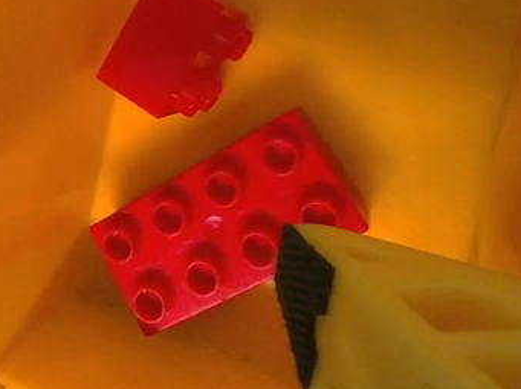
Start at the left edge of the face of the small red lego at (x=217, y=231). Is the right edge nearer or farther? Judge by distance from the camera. Nearer.
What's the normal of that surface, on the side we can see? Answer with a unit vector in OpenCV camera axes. x=-0.19, y=0.17, z=-0.97
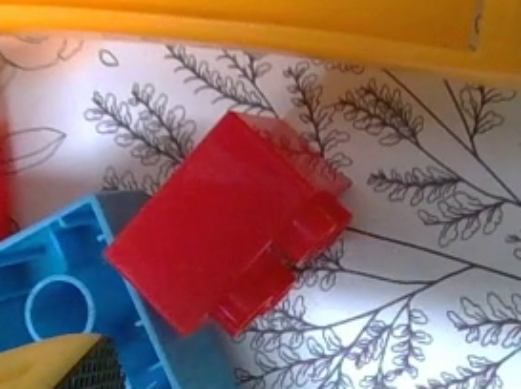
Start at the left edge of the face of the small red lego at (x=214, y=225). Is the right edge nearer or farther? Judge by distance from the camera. Nearer.
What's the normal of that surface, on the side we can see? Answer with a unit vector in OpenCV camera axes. x=-0.23, y=0.10, z=-0.97
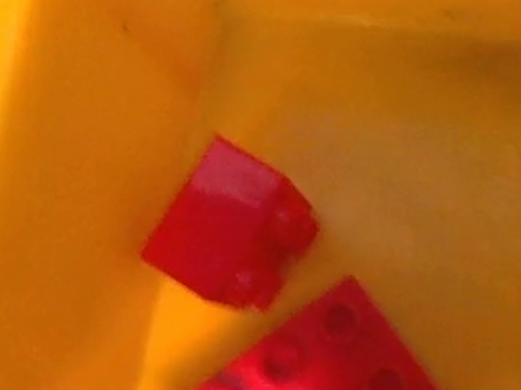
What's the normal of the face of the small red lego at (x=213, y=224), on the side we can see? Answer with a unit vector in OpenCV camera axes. x=-0.25, y=-0.22, z=-0.94
